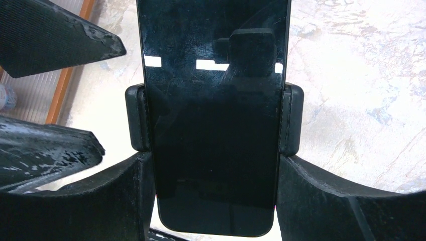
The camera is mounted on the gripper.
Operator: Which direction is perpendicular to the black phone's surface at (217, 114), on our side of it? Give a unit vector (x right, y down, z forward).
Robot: (-0.13, 0.26, -0.96)
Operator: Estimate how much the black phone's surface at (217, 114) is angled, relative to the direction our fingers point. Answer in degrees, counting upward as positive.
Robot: 35
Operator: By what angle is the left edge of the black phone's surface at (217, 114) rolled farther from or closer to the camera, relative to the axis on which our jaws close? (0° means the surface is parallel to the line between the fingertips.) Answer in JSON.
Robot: {"direction": "farther", "degrees": 6}
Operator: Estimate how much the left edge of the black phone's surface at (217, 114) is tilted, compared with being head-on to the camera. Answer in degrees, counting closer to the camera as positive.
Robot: -6
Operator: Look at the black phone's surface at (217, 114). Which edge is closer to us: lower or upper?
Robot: Upper
